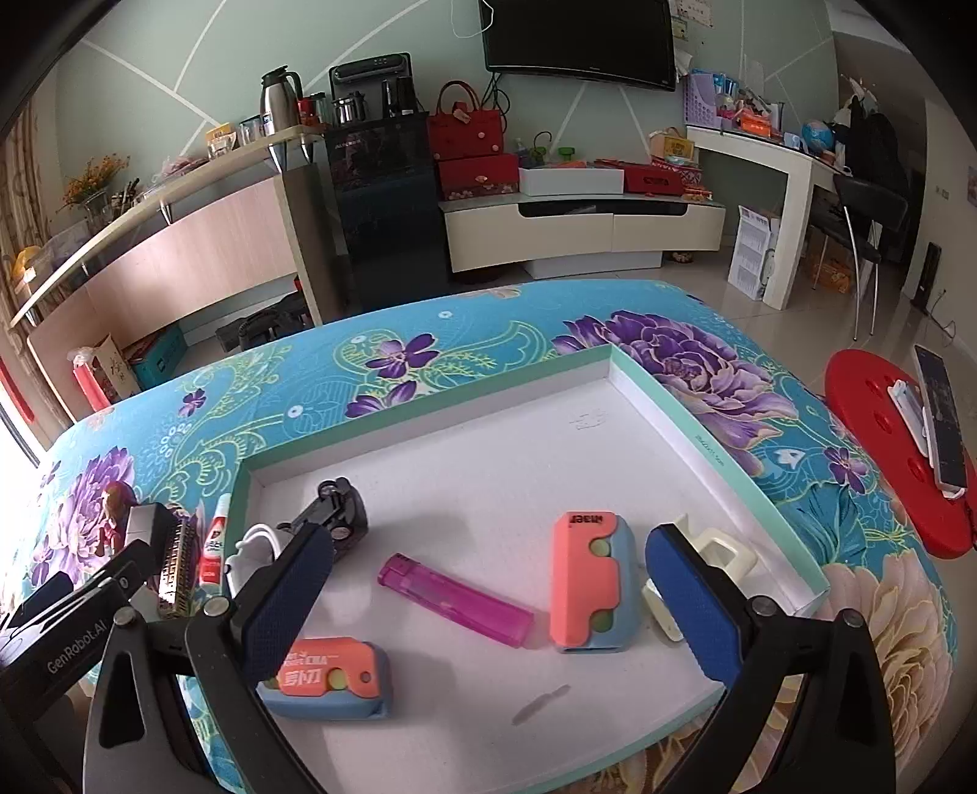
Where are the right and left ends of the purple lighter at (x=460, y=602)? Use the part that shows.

(x=540, y=634) and (x=382, y=565)

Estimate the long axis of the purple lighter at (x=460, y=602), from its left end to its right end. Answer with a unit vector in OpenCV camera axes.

x=0.90, y=0.22, z=-0.37

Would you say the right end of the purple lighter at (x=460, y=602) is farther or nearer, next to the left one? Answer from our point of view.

Nearer.

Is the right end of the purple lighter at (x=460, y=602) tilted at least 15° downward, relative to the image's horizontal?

Yes.

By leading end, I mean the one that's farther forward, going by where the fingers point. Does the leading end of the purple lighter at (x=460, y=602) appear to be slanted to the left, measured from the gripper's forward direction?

Yes.

